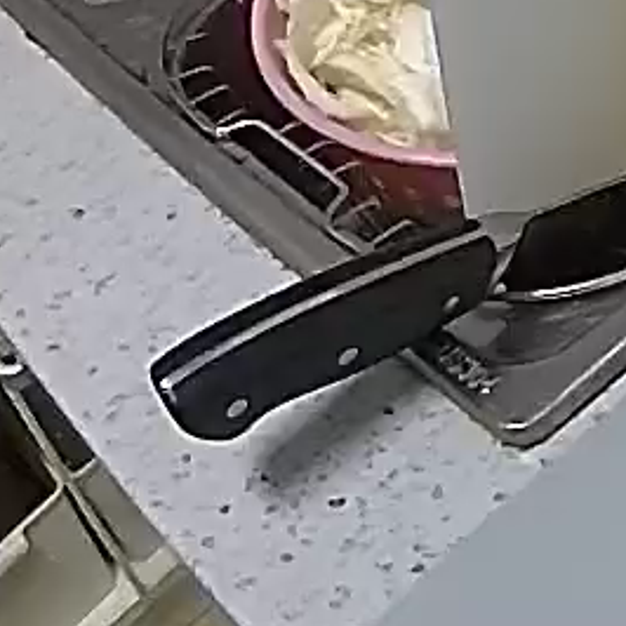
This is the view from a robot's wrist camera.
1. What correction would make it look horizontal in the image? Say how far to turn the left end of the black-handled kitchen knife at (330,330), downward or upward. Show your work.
Ends: left (162,409); right (500,255)
Result: Turn it 25° up.
